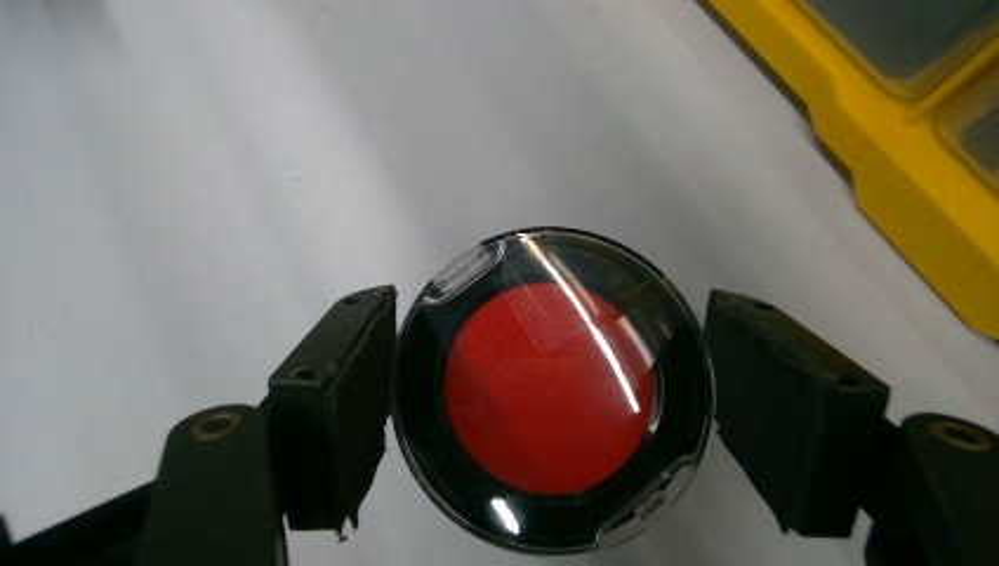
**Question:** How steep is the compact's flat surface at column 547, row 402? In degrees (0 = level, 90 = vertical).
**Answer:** 6 deg

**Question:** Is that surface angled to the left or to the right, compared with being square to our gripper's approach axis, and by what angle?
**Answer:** Left by 1 deg

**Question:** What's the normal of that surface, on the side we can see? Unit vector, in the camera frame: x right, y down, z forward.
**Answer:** (-0.01, -0.19, -0.98)

